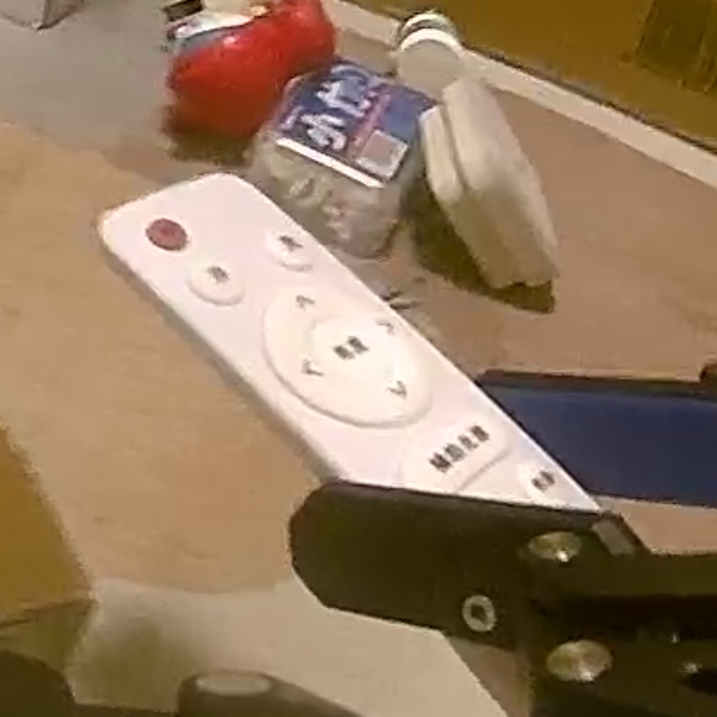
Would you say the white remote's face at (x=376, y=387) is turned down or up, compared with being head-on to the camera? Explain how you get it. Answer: Normal (right, down, forward): x=0.37, y=-0.66, z=-0.66
Result: up
